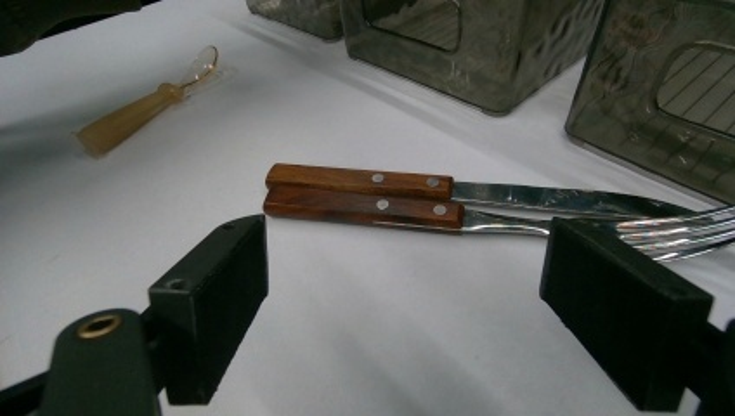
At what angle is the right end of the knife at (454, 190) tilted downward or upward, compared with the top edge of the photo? downward by 6 degrees
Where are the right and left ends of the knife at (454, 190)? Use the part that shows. (690, 213) and (266, 172)
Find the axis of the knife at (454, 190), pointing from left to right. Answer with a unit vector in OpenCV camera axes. (0.98, 0.11, -0.19)
